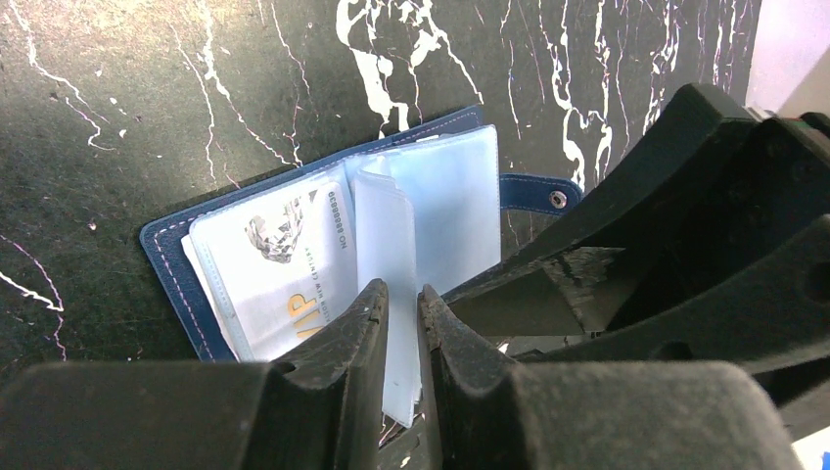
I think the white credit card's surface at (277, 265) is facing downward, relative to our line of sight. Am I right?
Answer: Yes.
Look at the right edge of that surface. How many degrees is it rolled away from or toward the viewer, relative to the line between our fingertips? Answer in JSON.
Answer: {"direction": "away", "degrees": 43}
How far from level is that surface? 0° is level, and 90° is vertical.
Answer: 3 deg.
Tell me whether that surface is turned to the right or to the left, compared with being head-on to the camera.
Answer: Right.
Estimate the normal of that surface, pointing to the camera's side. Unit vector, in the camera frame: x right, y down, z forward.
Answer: x=0.69, y=0.20, z=-0.70
